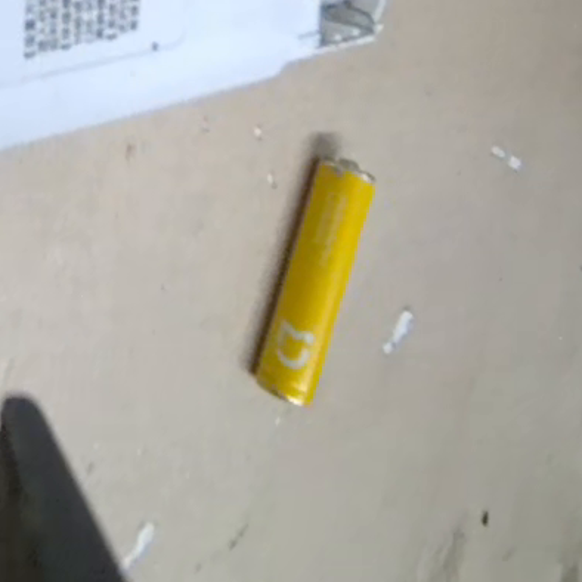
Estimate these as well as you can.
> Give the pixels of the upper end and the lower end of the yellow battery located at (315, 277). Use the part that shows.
(350, 162) and (278, 395)
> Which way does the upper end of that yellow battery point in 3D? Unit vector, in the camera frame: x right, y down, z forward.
(0.36, -0.93, -0.12)
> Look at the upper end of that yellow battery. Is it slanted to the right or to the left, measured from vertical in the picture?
Right
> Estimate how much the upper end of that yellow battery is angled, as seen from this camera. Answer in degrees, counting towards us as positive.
6
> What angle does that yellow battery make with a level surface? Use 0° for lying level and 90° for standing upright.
1 degree
